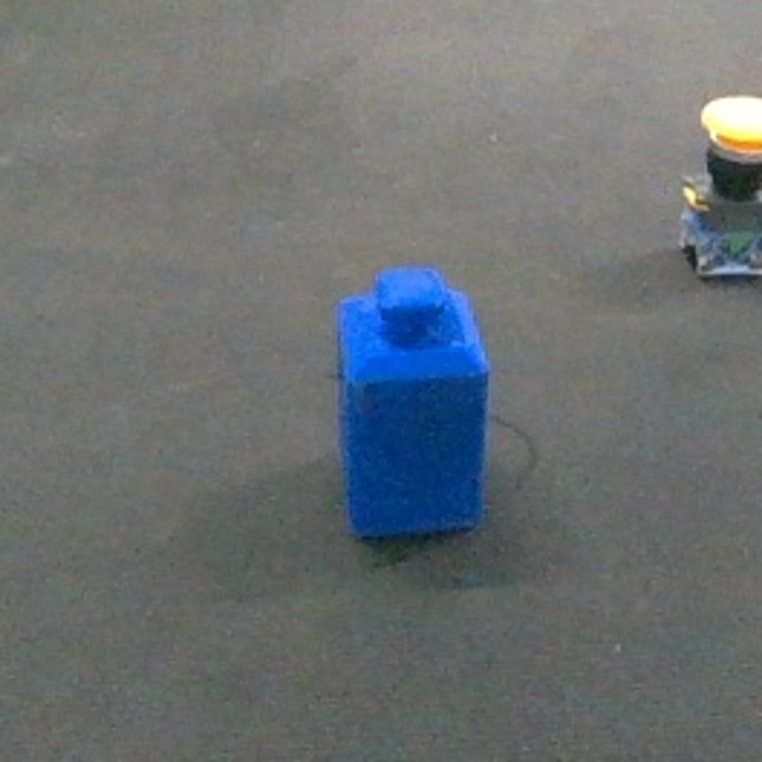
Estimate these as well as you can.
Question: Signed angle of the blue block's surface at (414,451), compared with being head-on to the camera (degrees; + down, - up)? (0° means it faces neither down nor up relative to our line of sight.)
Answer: 41

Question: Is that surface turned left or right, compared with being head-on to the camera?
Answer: Right.

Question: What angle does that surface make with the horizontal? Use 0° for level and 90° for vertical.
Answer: 89°.

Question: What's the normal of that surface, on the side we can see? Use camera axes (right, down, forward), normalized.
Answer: (0.11, 0.61, -0.79)

